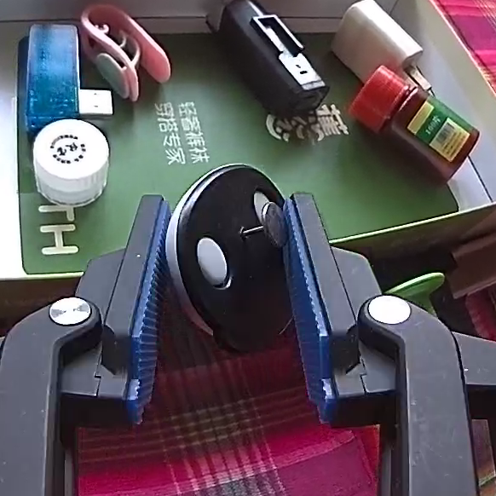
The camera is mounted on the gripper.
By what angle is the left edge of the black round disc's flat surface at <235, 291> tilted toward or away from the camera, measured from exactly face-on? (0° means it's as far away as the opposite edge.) Toward the camera by 27 deg
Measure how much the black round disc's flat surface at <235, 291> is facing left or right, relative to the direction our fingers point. Right by 28 deg
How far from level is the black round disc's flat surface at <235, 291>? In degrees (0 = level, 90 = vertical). 29 deg
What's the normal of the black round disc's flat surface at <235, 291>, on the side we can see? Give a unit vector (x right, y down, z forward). x=0.47, y=0.04, z=-0.88
